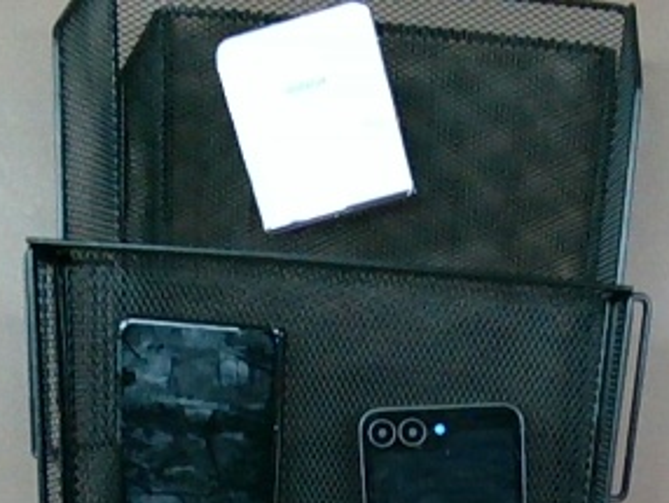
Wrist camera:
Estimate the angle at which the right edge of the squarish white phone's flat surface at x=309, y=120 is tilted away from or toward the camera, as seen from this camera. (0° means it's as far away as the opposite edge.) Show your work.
Normal (right, down, forward): x=-0.07, y=0.25, z=-0.97
Result: toward the camera by 5°
